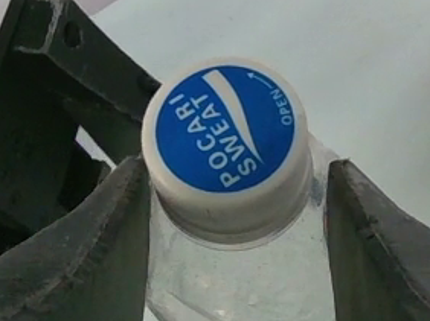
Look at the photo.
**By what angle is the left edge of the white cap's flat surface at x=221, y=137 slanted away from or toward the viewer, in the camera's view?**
5° away from the viewer.

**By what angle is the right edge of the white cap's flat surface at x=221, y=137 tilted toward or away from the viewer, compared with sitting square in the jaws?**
2° toward the viewer.

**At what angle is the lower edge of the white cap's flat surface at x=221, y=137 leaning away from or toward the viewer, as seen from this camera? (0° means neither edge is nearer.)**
17° toward the viewer.

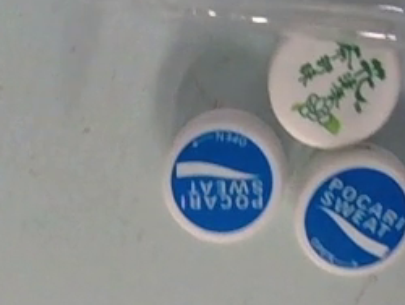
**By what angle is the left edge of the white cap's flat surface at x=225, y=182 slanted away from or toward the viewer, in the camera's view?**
4° away from the viewer.

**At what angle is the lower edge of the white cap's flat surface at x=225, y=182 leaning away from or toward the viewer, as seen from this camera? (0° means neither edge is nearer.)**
10° away from the viewer.

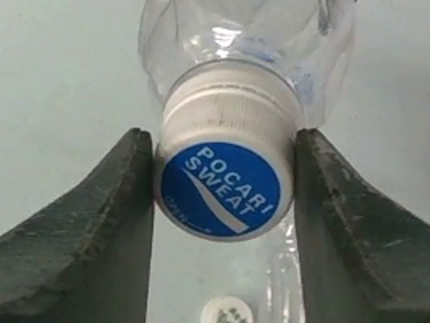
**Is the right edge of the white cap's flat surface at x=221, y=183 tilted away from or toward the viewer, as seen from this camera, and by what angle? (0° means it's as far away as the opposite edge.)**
4° toward the viewer.

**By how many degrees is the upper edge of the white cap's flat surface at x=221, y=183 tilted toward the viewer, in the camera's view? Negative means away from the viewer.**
30

